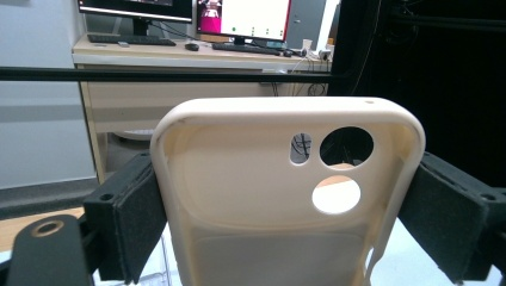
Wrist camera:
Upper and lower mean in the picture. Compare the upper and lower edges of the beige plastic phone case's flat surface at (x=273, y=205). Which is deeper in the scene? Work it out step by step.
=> Normal (right, down, forward): x=0.05, y=0.39, z=-0.92
Result: lower
